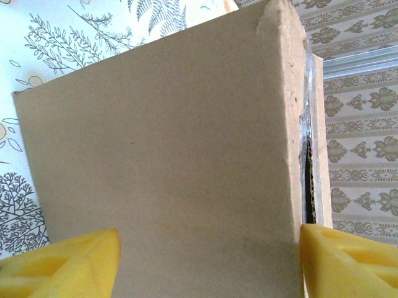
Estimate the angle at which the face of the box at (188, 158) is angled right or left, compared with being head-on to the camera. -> 32 deg left
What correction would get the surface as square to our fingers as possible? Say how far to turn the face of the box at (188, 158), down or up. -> turn it 17 deg down
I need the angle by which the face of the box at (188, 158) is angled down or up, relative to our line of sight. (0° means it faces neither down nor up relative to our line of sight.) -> 12 deg down
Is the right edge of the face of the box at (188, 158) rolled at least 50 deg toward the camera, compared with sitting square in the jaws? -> no
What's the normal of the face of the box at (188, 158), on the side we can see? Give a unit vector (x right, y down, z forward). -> [-0.49, 0.15, -0.86]
